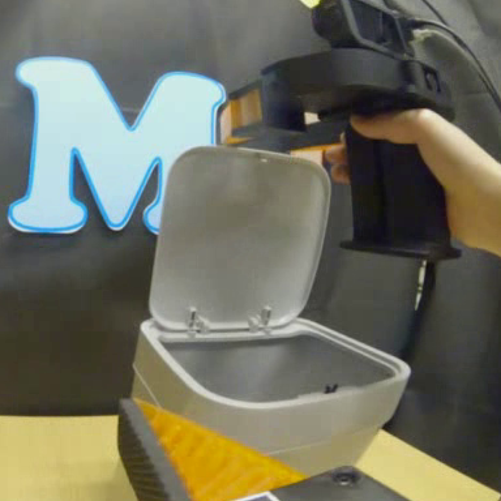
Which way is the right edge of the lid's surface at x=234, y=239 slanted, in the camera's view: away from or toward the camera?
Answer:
Away from the camera.
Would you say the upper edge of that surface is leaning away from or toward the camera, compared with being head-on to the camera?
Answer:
Toward the camera.
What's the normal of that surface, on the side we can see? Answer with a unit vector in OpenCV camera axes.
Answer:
x=0.54, y=0.19, z=-0.82
